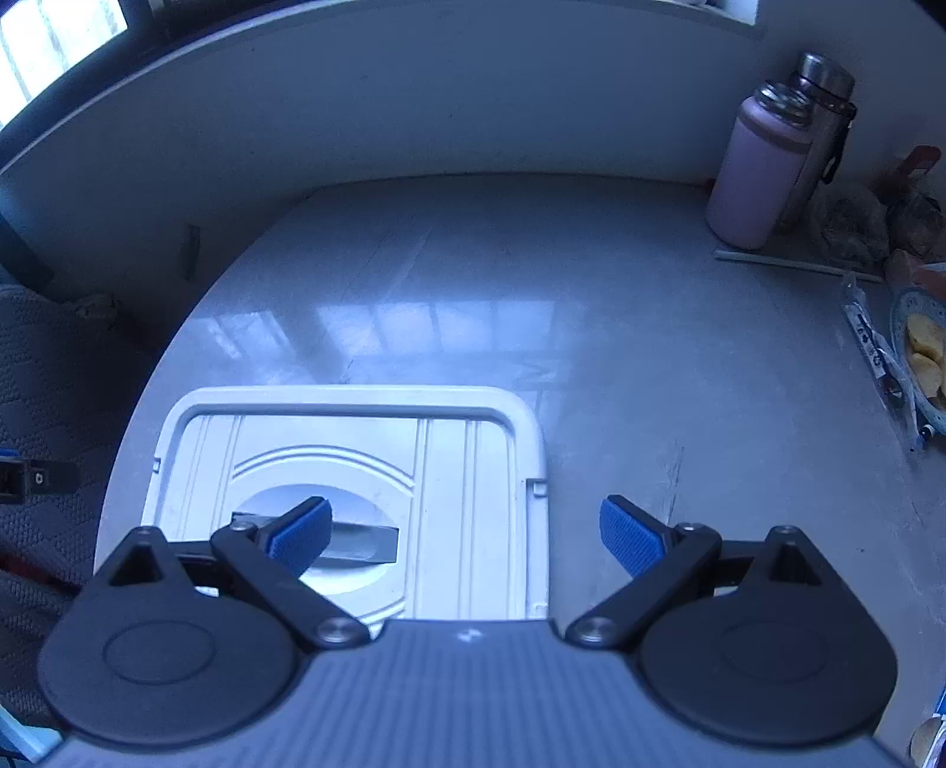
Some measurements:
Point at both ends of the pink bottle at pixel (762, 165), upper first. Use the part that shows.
(786, 85) and (731, 245)
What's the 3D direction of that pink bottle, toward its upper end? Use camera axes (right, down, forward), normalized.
[-0.05, -0.55, -0.83]
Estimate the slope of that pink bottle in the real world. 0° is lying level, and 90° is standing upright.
87°.
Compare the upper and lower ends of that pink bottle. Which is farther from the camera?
Lower.
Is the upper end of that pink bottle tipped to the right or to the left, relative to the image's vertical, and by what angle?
Right by 19°.
